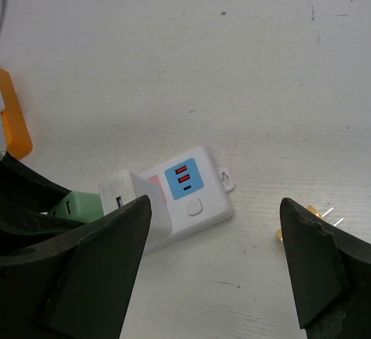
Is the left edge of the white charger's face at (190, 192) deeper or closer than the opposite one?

Deeper.

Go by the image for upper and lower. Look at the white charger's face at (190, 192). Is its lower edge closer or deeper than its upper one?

Closer.

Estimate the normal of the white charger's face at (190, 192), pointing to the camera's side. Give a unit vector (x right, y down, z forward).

x=-0.36, y=-0.27, z=-0.89

